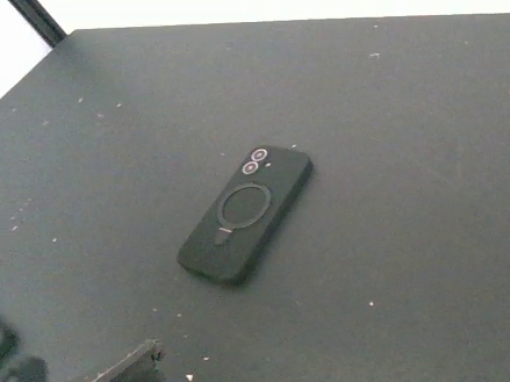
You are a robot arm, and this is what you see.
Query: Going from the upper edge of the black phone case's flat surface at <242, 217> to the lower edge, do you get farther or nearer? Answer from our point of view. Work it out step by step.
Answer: Normal (right, down, forward): (-0.42, -0.60, -0.68)
Result: nearer
